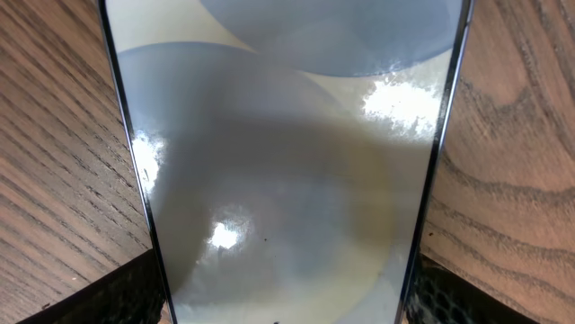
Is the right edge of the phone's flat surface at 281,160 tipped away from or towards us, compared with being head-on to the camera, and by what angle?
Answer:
3° towards
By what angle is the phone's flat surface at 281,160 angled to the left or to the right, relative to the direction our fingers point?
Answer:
2° left
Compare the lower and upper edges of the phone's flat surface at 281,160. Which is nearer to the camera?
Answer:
Upper
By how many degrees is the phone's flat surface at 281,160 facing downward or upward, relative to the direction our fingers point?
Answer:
5° up
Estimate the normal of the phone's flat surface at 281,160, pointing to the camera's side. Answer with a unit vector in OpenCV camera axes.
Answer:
x=-0.04, y=0.35, z=-0.93
